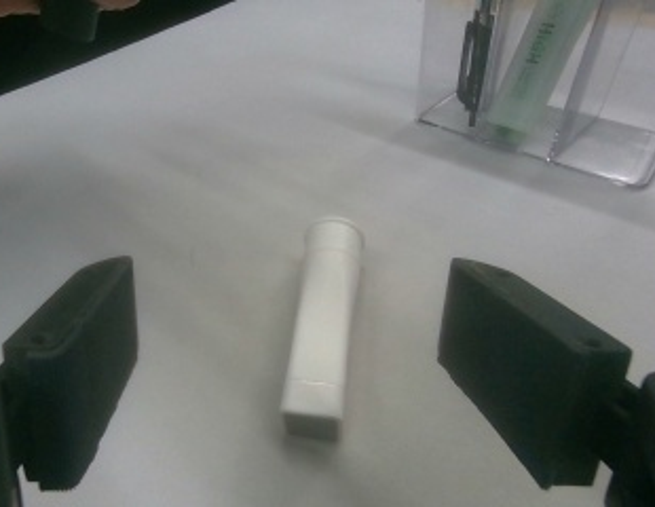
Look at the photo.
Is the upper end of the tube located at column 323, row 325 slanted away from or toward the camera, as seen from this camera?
Away from the camera.
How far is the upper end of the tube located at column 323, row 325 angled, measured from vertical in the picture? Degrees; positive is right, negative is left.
8
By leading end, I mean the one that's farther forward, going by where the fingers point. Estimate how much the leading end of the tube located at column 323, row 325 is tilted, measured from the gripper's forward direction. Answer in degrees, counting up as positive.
28
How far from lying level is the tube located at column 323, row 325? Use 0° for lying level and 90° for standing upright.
1°.
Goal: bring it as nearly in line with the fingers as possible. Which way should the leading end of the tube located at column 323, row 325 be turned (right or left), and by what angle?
Turn it left by 15°.
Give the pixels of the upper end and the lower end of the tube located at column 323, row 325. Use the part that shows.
column 338, row 219 and column 308, row 437
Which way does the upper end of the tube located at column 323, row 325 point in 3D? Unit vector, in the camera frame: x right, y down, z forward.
x=0.10, y=-0.70, z=0.70
